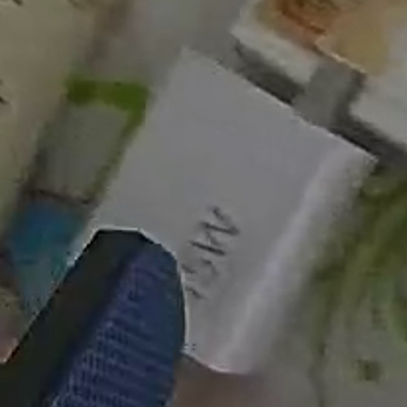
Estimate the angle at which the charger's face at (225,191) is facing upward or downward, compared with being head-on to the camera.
8° up
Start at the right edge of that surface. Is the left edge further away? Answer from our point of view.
yes
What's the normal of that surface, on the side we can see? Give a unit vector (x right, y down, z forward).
[-0.40, -0.12, -0.91]
